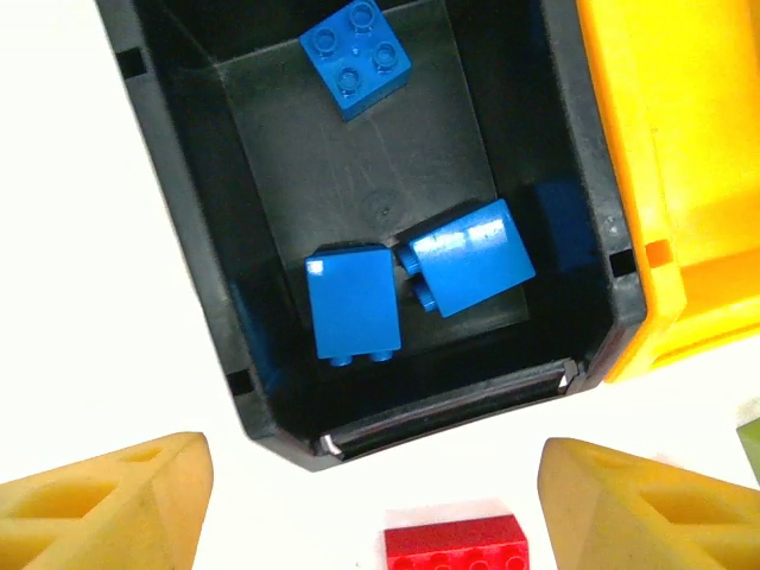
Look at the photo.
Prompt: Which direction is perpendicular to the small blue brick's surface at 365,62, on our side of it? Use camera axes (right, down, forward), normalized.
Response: x=0.05, y=0.15, z=-0.99

